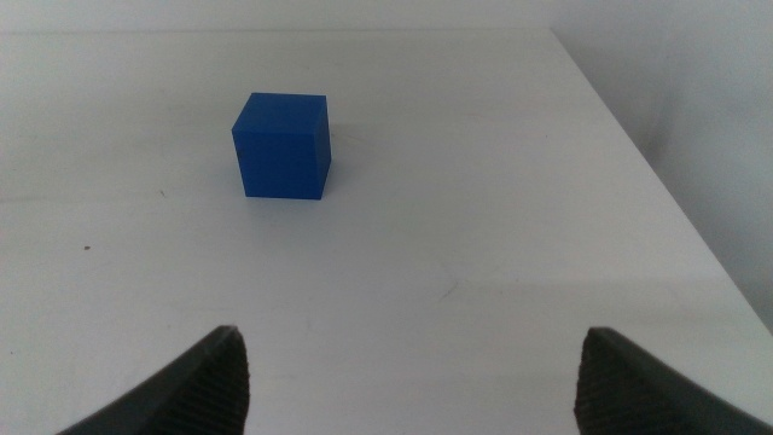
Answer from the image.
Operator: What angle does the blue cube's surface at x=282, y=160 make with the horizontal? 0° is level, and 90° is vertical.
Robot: 87°
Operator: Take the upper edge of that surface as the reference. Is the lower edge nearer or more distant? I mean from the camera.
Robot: more distant
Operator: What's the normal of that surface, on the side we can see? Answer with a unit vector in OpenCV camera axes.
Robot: [-0.02, 0.67, -0.74]
